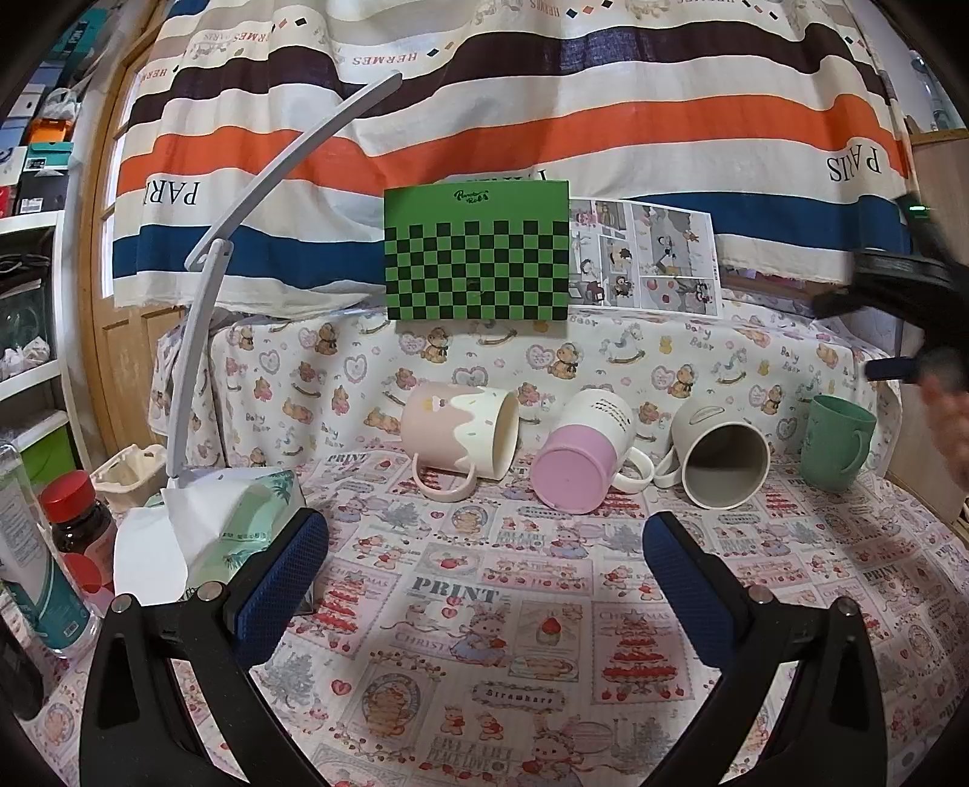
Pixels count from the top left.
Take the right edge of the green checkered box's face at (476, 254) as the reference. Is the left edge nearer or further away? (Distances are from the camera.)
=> further away
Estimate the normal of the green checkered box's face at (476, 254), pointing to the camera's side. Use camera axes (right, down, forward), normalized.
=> x=-0.12, y=0.35, z=-0.93
